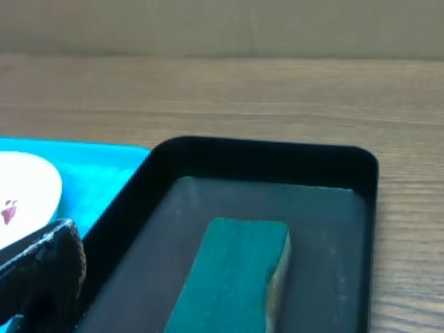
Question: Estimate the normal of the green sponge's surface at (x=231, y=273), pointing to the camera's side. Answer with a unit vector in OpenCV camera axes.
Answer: (-0.13, -0.80, -0.59)

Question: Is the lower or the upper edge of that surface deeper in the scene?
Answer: upper

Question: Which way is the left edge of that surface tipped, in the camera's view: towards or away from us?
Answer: away

